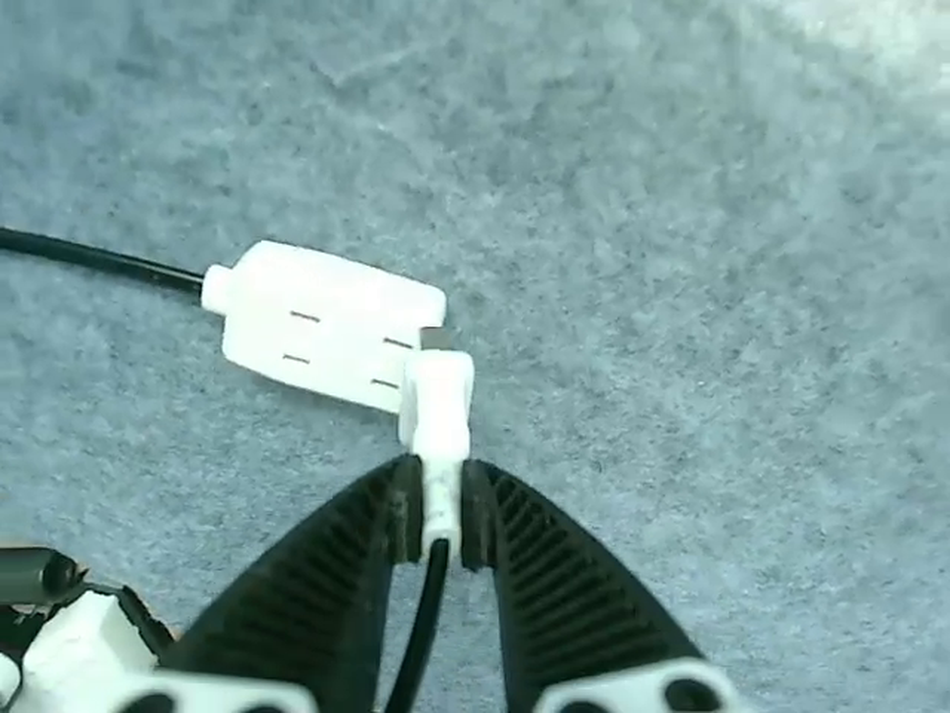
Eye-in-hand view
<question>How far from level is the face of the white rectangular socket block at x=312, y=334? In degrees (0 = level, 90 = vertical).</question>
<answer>6 degrees</answer>
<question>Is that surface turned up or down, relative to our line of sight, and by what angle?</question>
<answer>25 degrees down</answer>
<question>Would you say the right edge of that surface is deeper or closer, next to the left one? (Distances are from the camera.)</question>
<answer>closer</answer>
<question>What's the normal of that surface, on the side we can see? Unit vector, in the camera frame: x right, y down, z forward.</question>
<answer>(-0.07, 0.44, -0.90)</answer>
